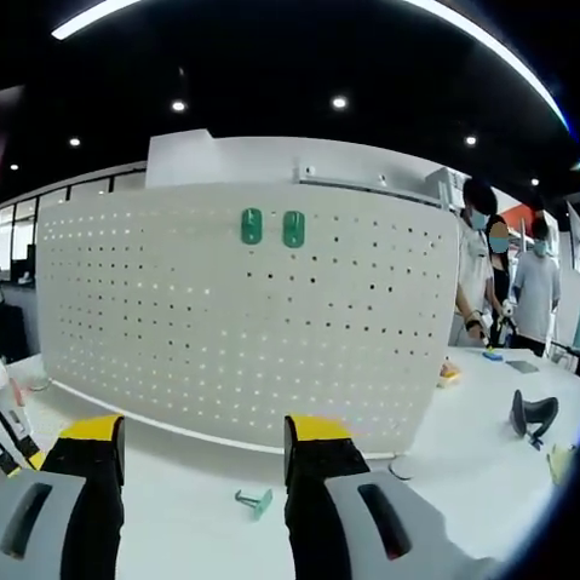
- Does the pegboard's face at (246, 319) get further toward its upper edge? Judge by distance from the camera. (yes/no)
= no
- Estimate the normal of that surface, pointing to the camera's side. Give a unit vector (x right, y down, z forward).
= x=0.01, y=0.09, z=-1.00
